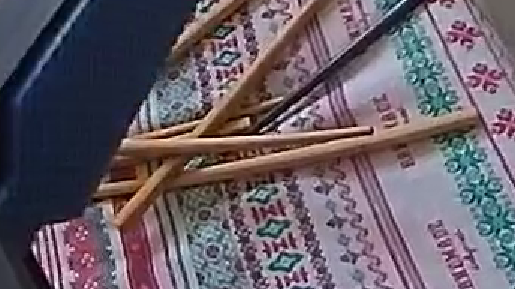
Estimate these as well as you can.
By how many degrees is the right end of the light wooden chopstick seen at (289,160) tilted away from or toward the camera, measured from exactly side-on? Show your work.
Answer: Ends: right (479,114); left (97,191)
Axis, left to right (right, down, forward): x=0.94, y=-0.23, z=-0.24
Result: 13° toward
